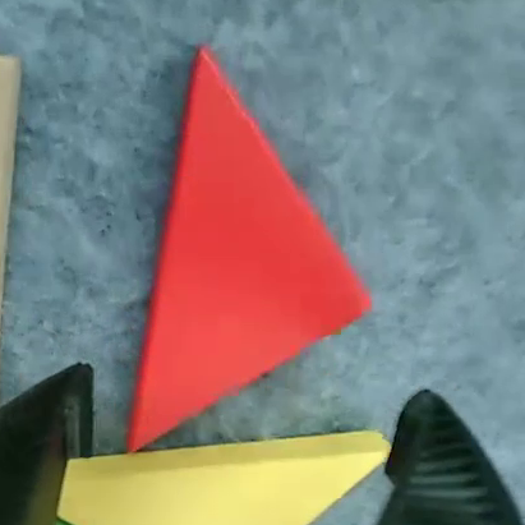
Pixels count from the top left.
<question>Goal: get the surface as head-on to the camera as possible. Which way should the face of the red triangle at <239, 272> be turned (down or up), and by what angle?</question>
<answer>turn it up by 20°</answer>
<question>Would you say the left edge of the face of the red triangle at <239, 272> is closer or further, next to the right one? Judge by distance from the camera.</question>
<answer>closer</answer>
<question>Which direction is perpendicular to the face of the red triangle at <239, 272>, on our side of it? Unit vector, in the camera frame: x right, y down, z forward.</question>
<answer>x=0.17, y=0.33, z=-0.93</answer>
